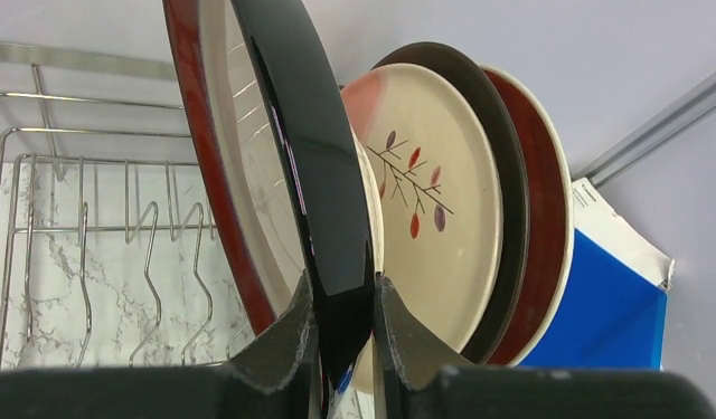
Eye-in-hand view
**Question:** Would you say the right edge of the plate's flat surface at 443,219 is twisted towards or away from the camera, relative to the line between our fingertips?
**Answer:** towards the camera

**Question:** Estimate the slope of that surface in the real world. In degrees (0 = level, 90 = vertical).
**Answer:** 78°

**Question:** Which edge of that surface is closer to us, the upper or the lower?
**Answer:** the lower edge

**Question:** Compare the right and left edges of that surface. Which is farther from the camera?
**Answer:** the left edge

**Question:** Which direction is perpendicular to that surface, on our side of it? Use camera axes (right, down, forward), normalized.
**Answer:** [-0.81, -0.13, -0.57]

